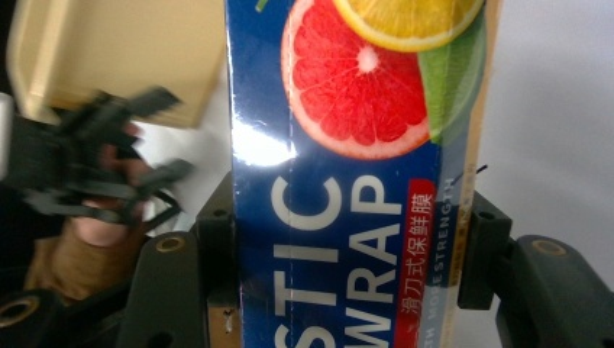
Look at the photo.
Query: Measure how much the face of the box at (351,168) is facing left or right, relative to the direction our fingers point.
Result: left by 8°
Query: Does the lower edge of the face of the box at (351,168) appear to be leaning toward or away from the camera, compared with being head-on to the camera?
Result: away from the camera
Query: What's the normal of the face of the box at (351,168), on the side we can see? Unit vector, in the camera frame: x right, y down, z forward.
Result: [-0.13, 0.25, -0.96]
